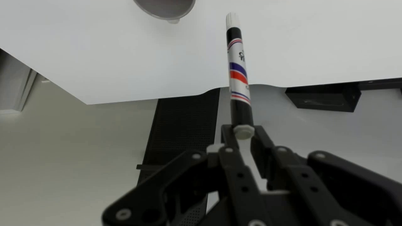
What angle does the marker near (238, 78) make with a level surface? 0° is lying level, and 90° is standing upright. 80 deg
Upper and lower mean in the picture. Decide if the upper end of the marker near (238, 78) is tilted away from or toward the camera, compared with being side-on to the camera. away
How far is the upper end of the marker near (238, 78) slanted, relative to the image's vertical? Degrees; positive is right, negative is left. -6
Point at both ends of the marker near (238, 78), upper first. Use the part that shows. (231, 12) and (244, 139)
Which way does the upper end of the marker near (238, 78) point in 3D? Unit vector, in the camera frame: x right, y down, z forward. (0.01, -0.83, 0.56)
